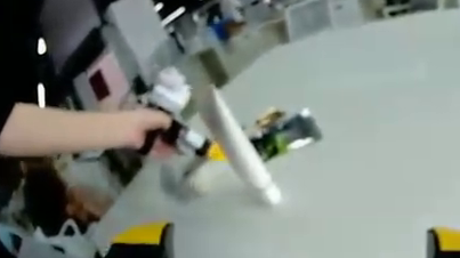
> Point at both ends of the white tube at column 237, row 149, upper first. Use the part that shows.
column 202, row 91 and column 276, row 204
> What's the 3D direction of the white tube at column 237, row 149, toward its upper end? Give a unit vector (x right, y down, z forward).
[-0.49, -0.78, -0.38]
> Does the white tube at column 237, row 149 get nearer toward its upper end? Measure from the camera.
yes
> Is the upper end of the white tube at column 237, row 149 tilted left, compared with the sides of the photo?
yes
